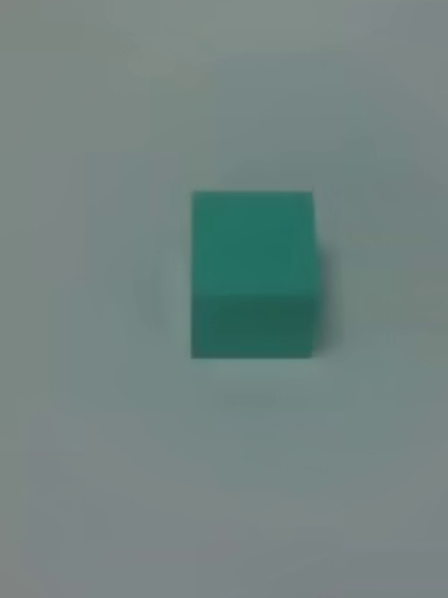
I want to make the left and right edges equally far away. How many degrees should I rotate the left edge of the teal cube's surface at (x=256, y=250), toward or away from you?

Turn it 4 deg away from me

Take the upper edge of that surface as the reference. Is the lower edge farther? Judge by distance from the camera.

No

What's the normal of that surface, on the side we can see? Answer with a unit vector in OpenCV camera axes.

x=0.04, y=-0.54, z=-0.84

